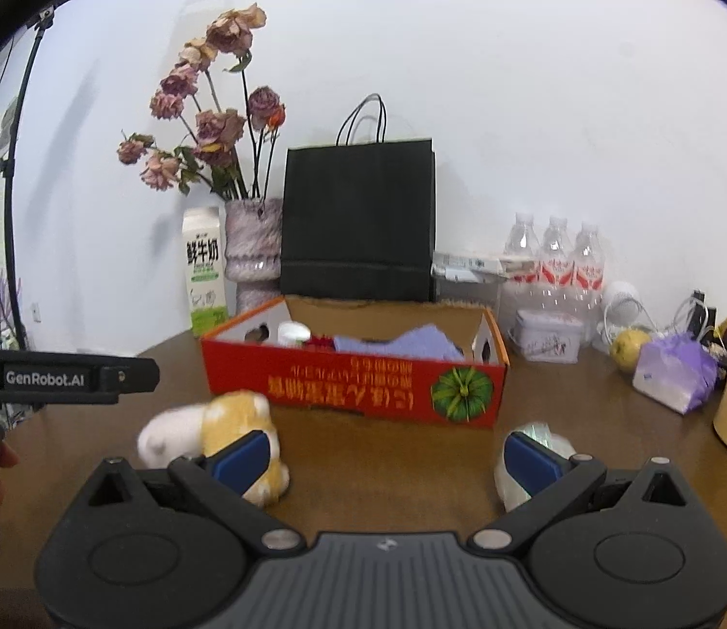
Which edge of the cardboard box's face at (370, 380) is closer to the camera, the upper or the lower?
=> the upper edge
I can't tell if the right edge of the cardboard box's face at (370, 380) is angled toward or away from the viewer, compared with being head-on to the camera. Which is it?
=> toward the viewer
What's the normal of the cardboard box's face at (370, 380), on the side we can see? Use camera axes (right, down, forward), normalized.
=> [-0.23, 0.27, -0.93]
